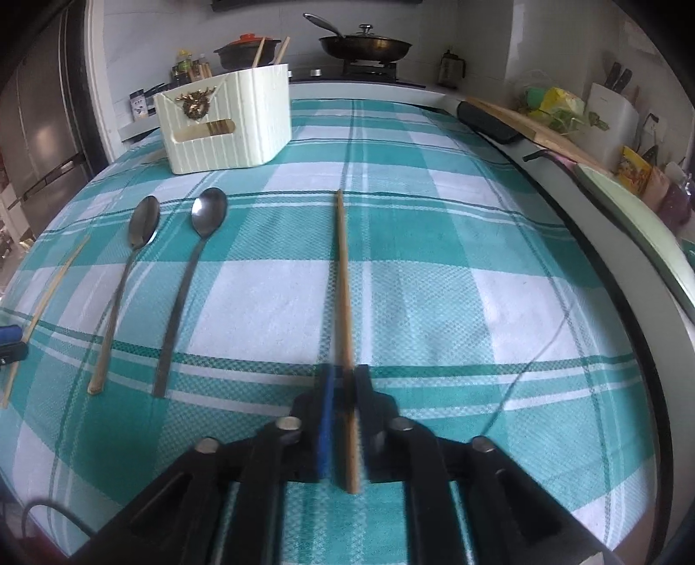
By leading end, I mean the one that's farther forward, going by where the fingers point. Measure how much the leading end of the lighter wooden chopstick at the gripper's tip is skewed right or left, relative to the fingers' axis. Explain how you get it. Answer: Ends: upper x=340, y=190; lower x=352, y=493
Axis, lower to upper (right, down, forward): x=-0.04, y=-0.73, z=0.68
Fingers: x=-0.02, y=-0.19, z=0.98
Result: Left by 2 degrees
